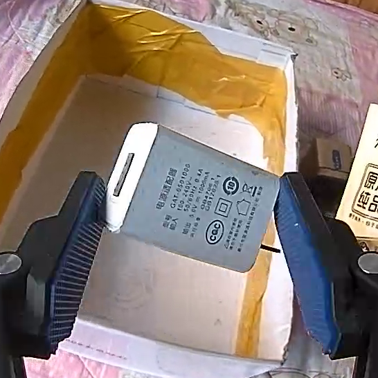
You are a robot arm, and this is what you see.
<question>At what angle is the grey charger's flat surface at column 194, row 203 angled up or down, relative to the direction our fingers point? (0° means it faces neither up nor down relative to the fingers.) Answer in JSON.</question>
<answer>{"direction": "up", "degrees": 23}</answer>
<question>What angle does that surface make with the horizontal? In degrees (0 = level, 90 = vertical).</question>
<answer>40°.</answer>
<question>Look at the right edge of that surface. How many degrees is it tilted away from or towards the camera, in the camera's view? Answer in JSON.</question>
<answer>{"direction": "away", "degrees": 25}</answer>
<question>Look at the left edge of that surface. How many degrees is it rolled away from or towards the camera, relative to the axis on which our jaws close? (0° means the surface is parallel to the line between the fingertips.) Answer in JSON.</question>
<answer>{"direction": "towards", "degrees": 23}</answer>
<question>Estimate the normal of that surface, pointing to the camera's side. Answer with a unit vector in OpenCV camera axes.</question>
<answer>(0.41, 0.13, -0.90)</answer>
